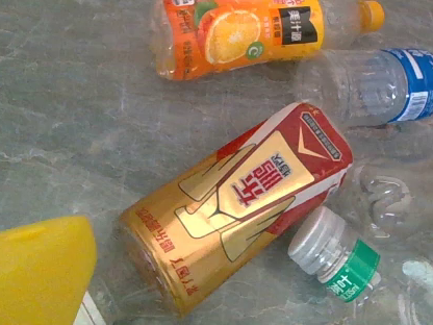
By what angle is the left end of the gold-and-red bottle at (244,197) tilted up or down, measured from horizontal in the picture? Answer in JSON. {"direction": "down", "degrees": 38}
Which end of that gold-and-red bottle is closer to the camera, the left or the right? Left.
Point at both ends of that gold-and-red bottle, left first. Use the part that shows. (140,278) and (335,126)
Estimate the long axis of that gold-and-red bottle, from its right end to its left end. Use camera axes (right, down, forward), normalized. [-0.79, 0.53, -0.32]
